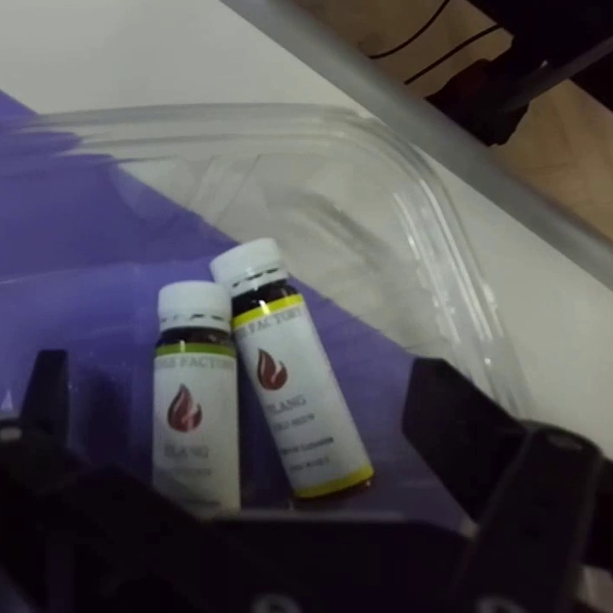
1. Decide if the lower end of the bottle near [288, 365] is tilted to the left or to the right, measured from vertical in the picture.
right
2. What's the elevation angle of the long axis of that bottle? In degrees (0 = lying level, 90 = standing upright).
4 degrees
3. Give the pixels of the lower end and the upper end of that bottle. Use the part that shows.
[334, 495] and [245, 243]
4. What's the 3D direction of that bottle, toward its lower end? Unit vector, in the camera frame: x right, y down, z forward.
x=0.33, y=0.93, z=-0.17
